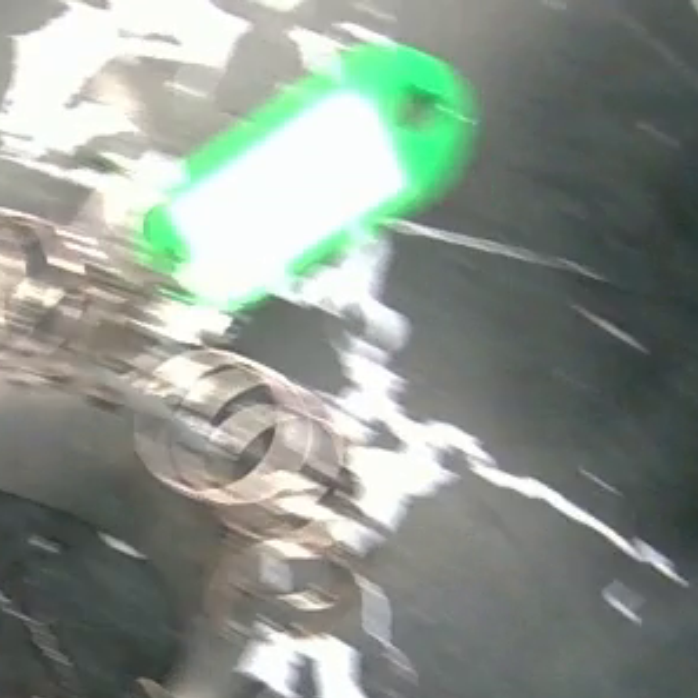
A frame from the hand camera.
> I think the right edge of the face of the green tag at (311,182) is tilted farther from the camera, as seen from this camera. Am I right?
yes
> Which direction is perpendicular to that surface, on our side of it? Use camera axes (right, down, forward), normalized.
(0.18, 0.09, -0.98)
